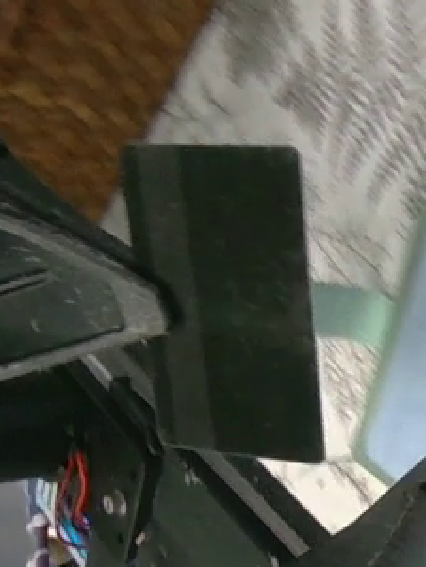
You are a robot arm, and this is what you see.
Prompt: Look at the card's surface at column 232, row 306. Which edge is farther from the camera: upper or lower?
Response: Lower.

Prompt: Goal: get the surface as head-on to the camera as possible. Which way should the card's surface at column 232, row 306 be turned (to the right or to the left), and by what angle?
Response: Turn it right by 34°.

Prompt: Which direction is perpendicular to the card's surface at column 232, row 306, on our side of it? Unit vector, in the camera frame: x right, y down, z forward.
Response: [-0.56, 0.18, -0.81]

